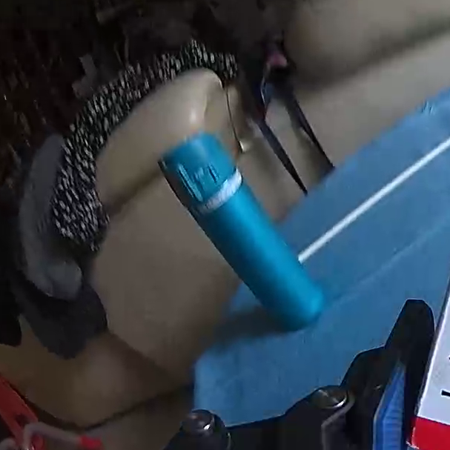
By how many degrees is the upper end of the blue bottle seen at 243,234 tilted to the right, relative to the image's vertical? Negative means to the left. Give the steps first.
Ends: upper 182,140; lower 312,321
Result: -36

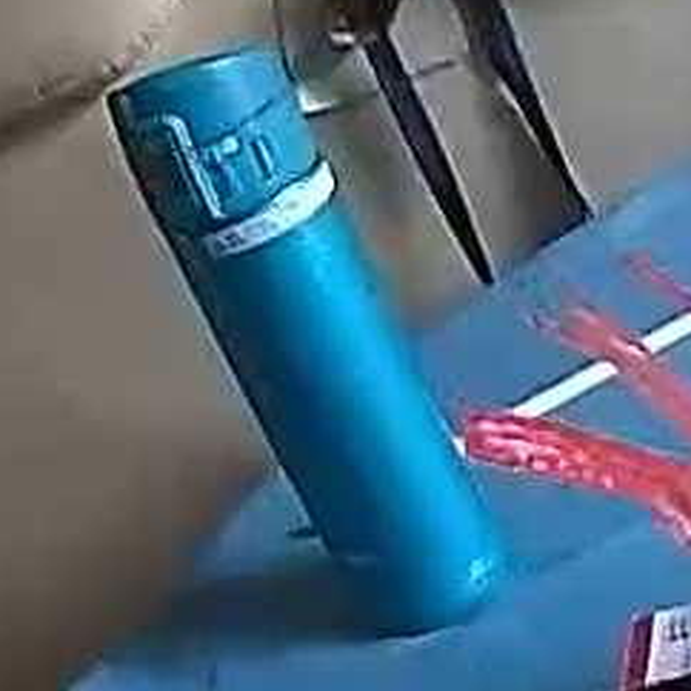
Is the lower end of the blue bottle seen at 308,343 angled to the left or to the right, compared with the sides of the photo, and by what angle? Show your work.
Ends: lower 452,621; upper 178,59
Result: right by 26°

